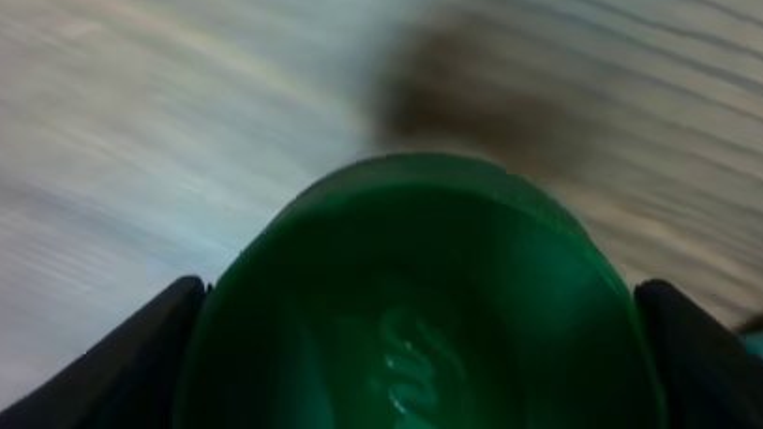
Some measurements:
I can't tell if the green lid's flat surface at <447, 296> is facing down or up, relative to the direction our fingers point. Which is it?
Up.
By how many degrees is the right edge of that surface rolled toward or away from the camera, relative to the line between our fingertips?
1 degree toward.
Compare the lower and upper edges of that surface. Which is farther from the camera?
Lower.
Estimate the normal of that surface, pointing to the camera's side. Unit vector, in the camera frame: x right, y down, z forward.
(-0.12, 0.33, -0.94)
